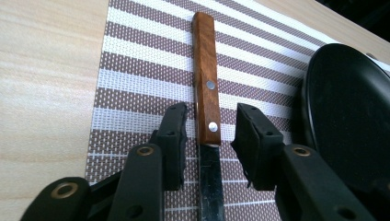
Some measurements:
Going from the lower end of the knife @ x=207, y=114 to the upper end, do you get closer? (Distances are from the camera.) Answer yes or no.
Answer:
No
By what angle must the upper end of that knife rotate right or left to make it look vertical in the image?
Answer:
Turn it 3 deg right
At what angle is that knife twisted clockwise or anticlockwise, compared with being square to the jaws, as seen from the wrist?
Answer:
2 deg anticlockwise
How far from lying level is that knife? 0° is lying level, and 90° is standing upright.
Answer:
3 deg
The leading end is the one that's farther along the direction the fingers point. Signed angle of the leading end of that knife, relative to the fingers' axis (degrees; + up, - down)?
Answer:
52
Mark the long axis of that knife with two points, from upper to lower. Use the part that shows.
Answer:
x=202, y=12 and x=212, y=220
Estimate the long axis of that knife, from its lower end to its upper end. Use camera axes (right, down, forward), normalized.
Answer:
x=-0.03, y=-0.94, z=0.33
